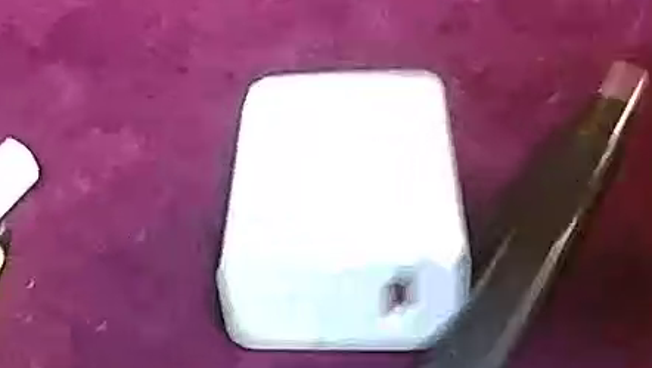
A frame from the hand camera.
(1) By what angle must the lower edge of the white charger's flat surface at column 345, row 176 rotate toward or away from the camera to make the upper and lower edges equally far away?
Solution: turn it 50 degrees away from the camera
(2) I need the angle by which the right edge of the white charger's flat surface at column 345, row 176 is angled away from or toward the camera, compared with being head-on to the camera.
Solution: 4 degrees toward
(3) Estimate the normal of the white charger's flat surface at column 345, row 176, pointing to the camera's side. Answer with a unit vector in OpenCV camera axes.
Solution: (-0.06, -0.76, -0.65)
